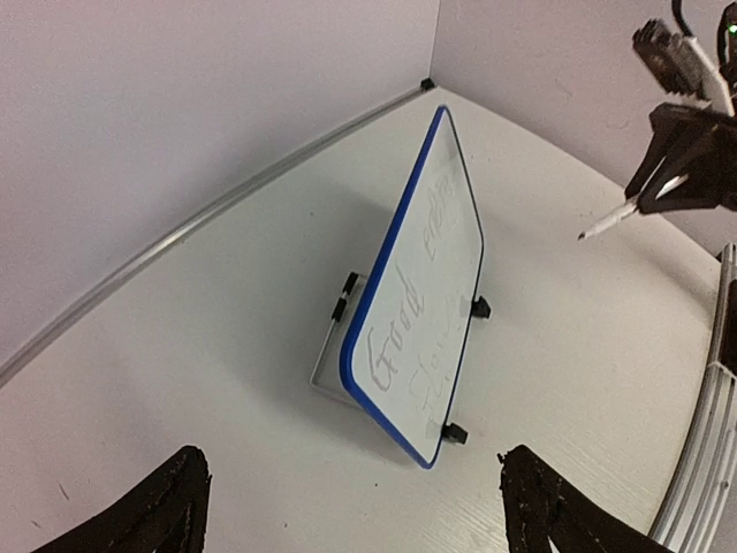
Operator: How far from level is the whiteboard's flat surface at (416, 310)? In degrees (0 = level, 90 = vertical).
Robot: 66°
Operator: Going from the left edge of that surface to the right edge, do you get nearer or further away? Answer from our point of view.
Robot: Further away
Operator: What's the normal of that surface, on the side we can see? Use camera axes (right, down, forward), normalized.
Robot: (0.88, 0.03, -0.47)
